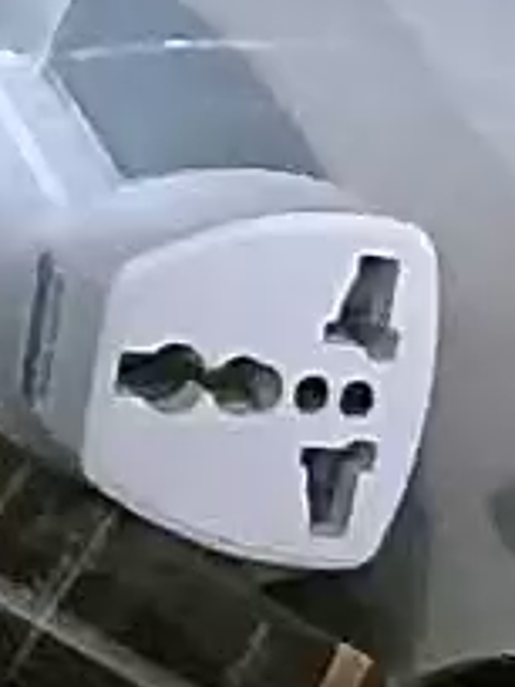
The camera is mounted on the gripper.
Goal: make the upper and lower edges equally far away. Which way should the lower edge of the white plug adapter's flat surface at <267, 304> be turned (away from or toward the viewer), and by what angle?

Turn it 9 degrees toward the viewer.

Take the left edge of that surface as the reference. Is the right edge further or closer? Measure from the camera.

Further.

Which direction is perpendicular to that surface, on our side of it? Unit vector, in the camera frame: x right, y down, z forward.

x=0.26, y=0.16, z=-0.95

